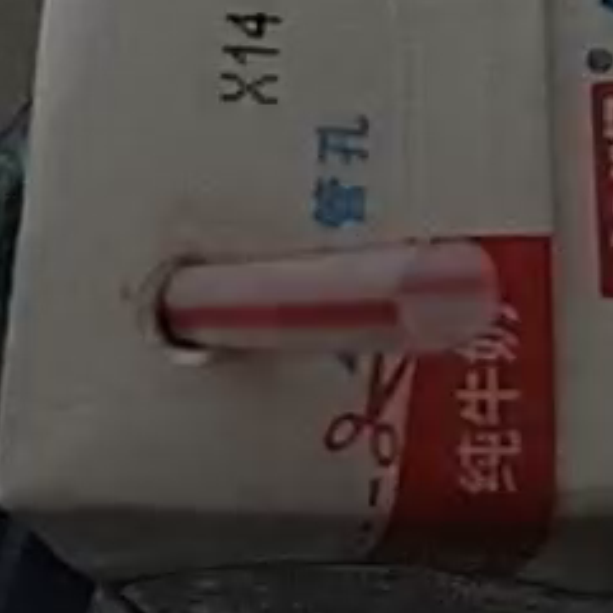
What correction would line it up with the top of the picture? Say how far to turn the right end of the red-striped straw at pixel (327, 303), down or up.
turn it down by 4°
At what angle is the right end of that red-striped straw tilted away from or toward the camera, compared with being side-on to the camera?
toward the camera by 4°
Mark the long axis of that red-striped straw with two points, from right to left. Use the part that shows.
(497, 291) and (156, 313)
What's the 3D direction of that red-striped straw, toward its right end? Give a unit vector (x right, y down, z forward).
[1.00, -0.06, -0.07]
